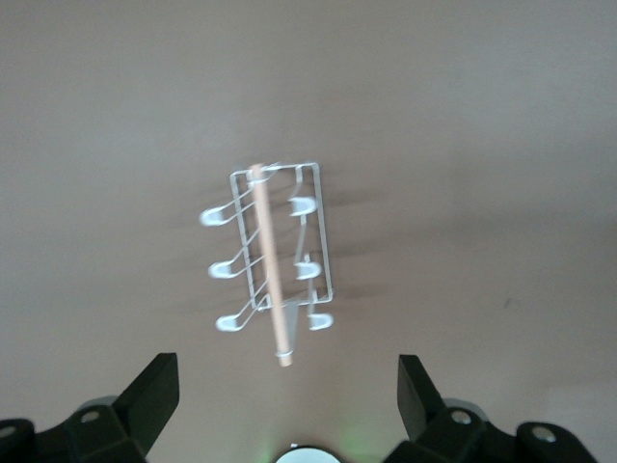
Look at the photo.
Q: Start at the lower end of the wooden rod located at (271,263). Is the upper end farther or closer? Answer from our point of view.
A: Closer
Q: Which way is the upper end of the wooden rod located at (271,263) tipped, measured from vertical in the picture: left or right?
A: Left
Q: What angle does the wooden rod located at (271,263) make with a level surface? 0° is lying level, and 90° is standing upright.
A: 0 deg
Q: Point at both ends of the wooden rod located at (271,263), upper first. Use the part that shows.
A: (255,164) and (287,365)
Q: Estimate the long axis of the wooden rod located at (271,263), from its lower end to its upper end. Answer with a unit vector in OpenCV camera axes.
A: (-0.12, -0.97, -0.22)
